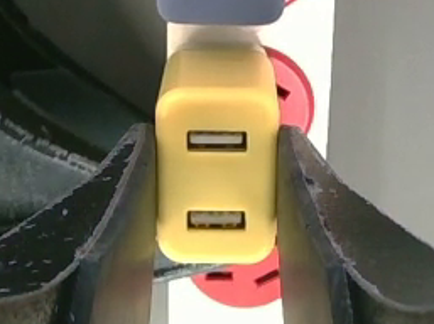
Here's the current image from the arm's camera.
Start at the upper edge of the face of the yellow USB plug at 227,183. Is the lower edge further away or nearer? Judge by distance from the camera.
Further away

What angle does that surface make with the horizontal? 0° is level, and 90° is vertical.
10 deg

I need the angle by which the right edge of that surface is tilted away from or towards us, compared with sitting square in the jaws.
3 deg away

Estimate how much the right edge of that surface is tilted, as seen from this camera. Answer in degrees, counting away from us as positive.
4

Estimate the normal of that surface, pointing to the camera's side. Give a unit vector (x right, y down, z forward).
x=0.05, y=0.33, z=-0.94

